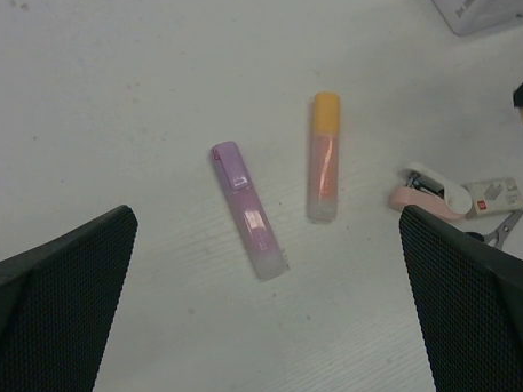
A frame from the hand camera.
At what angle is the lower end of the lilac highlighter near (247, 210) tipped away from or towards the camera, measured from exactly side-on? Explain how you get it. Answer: Ends: lower (273, 277); upper (221, 143)
Axis, upper to lower (right, down, forward): [0.37, 0.92, -0.15]
Result: 8 deg towards
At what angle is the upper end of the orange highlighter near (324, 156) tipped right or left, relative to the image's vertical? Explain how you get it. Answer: Ends: upper (327, 93); lower (321, 220)
Result: 3 deg right
